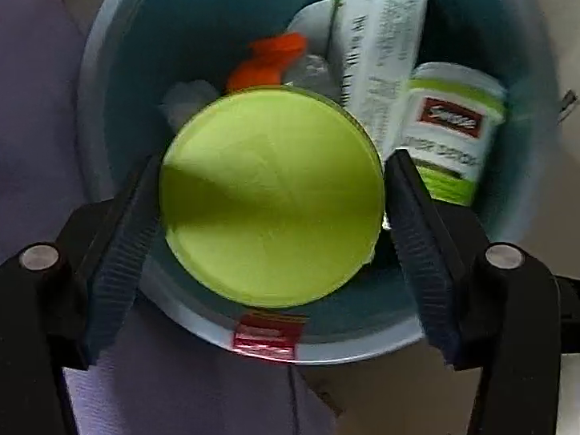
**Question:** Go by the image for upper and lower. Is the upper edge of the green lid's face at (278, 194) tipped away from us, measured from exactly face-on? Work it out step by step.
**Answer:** Normal (right, down, forward): x=-0.13, y=0.27, z=-0.95
Result: Nope.

